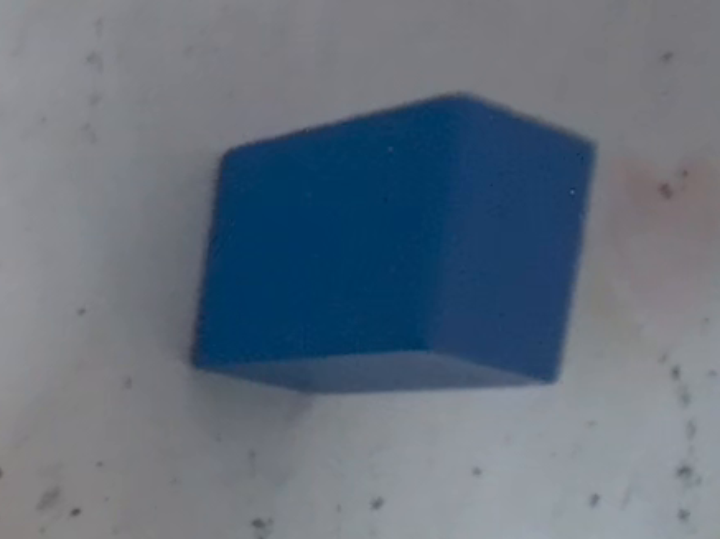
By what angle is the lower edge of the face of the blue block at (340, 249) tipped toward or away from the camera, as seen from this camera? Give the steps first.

Normal (right, down, forward): (-0.50, -0.20, -0.84)
Result: Toward by 14 degrees.

